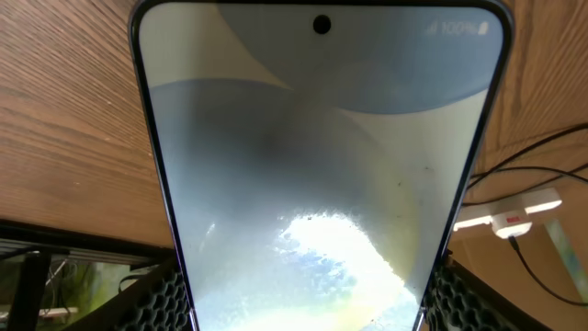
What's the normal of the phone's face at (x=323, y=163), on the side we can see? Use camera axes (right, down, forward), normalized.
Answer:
[-0.03, 0.46, -0.89]
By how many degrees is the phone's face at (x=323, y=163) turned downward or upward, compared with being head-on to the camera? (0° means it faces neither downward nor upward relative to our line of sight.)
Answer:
27 deg down.
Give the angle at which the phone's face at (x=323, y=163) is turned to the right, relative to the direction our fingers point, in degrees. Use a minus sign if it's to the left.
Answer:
-1
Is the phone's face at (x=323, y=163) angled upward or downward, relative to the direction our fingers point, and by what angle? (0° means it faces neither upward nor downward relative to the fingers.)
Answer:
2 deg down.
